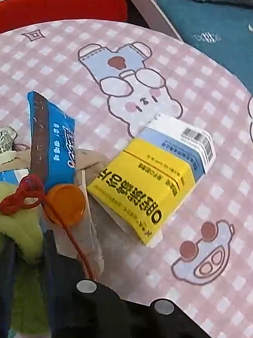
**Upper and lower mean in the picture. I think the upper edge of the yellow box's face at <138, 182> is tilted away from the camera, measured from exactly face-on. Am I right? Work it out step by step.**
Normal (right, down, forward): [-0.25, -0.59, -0.77]
Result: Yes

